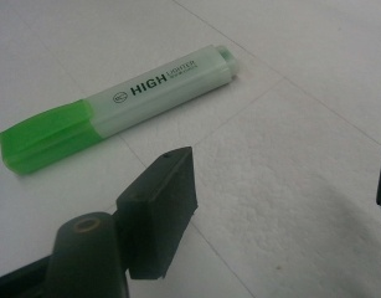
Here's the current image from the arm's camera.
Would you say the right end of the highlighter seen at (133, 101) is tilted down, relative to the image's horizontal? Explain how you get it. Ends: right (233, 56); left (1, 159)
Result: no
